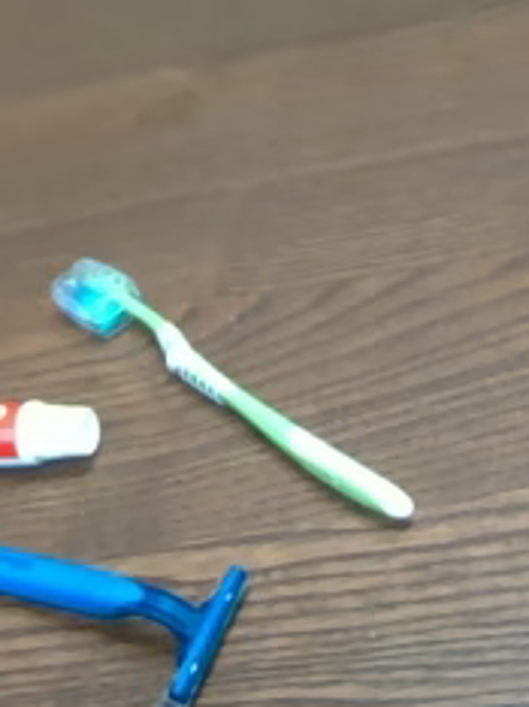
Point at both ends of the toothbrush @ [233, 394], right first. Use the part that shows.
[406, 524] and [66, 267]
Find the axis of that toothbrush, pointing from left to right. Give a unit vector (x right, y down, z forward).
(0.62, 0.42, -0.66)
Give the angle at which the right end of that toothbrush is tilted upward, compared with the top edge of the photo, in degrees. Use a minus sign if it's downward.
-37
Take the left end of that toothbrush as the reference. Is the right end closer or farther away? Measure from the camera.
closer
